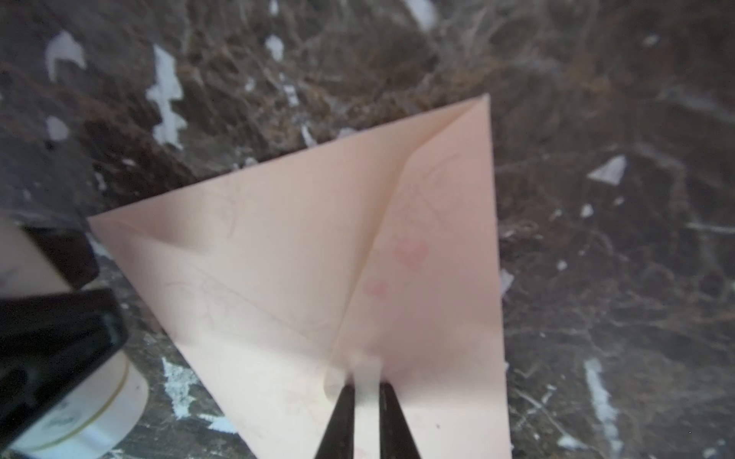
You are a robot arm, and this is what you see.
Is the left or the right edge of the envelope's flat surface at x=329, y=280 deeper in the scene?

The left edge.

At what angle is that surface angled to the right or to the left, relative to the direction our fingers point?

6 degrees to the left.

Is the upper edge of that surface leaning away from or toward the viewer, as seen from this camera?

Toward the viewer.

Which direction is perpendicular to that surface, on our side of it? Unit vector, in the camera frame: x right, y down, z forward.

(-0.09, 0.42, -0.90)

